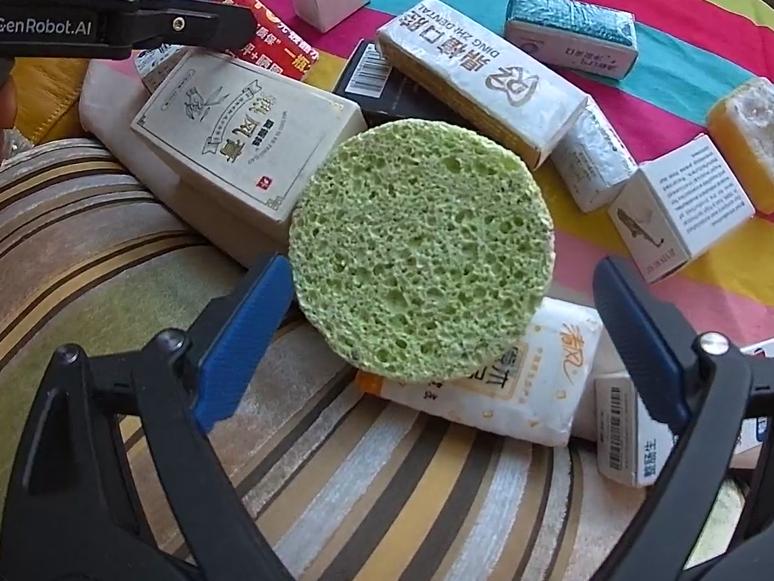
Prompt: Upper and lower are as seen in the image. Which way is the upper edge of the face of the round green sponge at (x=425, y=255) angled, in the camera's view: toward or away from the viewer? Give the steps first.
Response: Normal (right, down, forward): (-0.17, -0.08, -0.98)
Result: away

